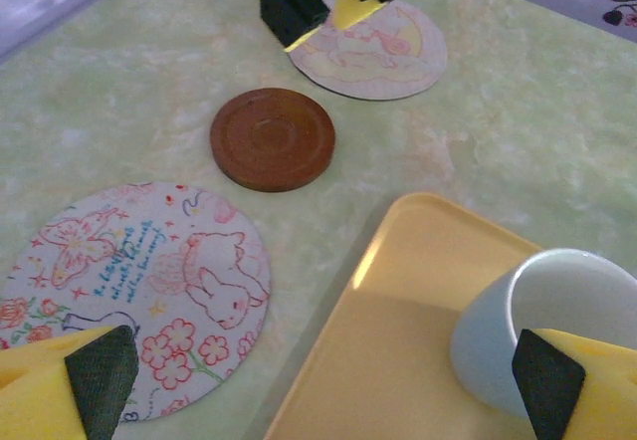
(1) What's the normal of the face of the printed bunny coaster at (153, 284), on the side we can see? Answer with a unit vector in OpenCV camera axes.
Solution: (0.08, -0.45, -0.89)
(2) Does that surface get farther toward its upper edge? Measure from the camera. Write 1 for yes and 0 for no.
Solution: 1
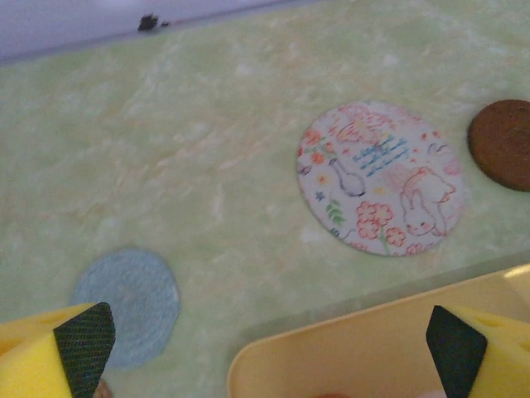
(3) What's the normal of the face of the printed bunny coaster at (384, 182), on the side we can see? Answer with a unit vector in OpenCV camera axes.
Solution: (-0.02, -0.34, -0.94)
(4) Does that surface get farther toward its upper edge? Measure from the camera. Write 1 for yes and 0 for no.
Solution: 1
